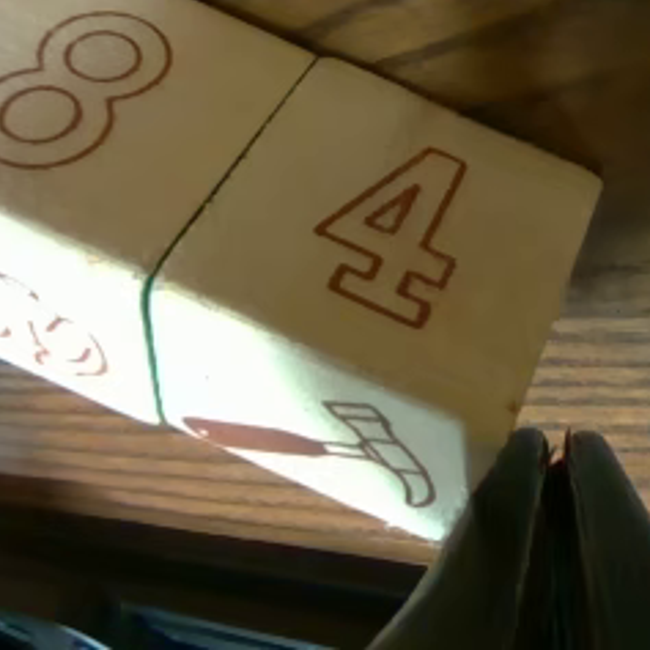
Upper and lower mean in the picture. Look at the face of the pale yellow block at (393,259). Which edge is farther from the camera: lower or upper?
the upper edge
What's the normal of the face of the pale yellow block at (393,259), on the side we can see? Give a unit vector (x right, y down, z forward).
(0.02, -0.37, -0.93)
